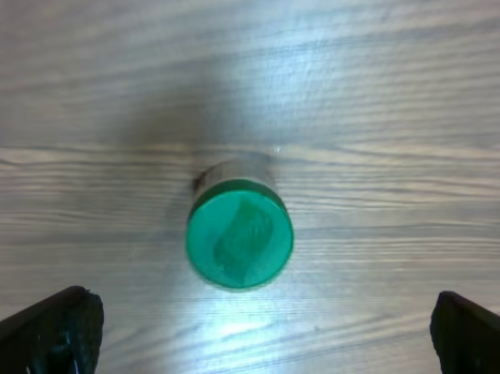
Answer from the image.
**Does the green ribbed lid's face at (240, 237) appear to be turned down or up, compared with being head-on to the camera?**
down

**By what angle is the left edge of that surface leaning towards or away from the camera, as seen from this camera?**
towards by 2°

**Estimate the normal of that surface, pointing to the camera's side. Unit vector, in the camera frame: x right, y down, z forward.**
[0.06, 0.25, -0.97]

